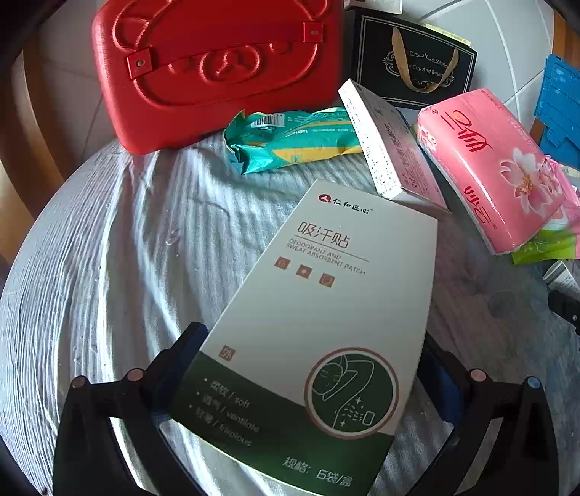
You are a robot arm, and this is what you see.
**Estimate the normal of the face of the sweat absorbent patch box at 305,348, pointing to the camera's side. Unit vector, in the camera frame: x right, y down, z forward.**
x=-0.03, y=-0.61, z=-0.79

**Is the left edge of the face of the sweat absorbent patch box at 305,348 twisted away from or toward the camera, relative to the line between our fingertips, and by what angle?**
0 degrees.

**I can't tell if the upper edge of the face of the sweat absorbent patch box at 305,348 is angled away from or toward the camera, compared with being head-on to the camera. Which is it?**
Away.

